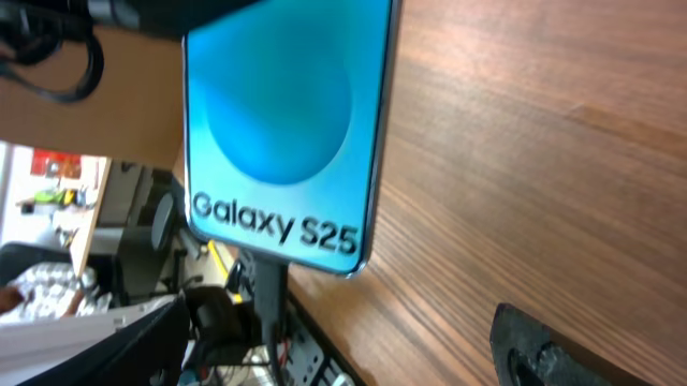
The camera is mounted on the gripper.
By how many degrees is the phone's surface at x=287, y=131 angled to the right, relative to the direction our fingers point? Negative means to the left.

-22

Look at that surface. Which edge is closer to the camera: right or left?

Right

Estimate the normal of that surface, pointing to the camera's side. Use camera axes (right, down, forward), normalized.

(-0.36, 0.17, -0.92)

